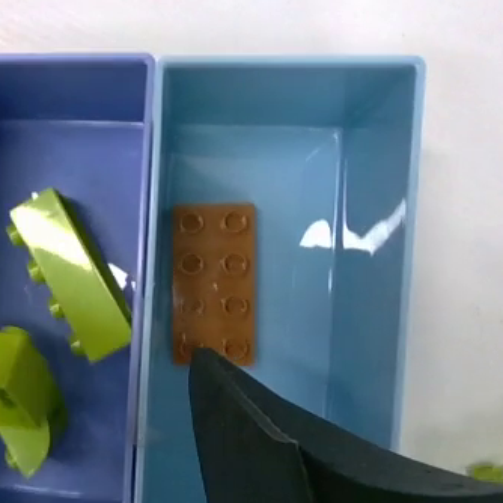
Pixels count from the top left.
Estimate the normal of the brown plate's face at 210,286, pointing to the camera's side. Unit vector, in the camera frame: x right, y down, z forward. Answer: x=0.17, y=-0.03, z=-0.99
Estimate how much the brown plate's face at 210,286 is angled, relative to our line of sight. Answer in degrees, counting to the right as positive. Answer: 6
